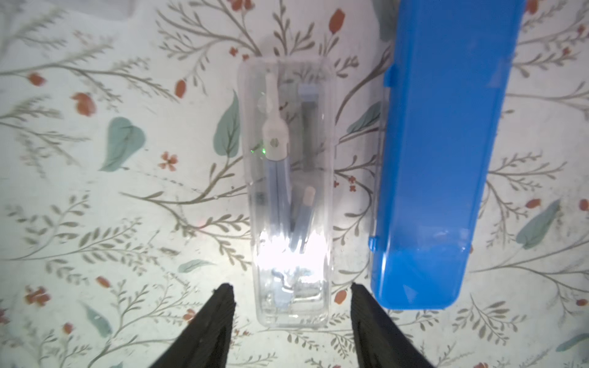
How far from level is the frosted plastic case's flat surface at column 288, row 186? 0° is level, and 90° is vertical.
0 degrees
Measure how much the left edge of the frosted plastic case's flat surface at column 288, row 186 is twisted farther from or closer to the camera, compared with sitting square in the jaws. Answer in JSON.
{"direction": "closer", "degrees": 1}
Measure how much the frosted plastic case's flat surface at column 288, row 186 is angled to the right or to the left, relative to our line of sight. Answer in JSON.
{"direction": "none", "degrees": 0}
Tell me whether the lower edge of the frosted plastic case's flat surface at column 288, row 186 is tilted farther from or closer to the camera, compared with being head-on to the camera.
farther
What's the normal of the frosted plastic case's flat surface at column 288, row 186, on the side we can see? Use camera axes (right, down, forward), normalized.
[0.03, 0.28, -0.96]
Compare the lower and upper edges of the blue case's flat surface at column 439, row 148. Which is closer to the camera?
upper
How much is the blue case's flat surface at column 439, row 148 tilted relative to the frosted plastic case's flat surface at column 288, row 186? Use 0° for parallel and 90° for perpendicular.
1 degree
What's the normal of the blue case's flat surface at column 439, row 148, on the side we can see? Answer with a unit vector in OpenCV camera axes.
[0.02, 0.26, -0.96]
